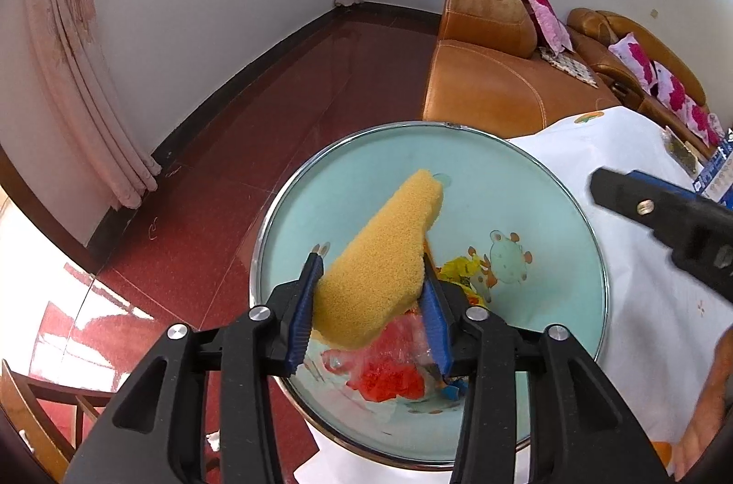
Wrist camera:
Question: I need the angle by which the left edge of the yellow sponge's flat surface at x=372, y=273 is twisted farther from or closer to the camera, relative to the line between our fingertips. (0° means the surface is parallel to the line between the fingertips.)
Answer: 6° farther

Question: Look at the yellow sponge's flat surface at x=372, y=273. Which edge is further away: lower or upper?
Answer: upper

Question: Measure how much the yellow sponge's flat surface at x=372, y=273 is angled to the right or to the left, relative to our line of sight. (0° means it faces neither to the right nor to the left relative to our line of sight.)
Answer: 5° left

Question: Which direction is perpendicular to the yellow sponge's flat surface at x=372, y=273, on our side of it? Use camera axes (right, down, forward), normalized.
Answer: x=-0.10, y=-0.42, z=-0.90

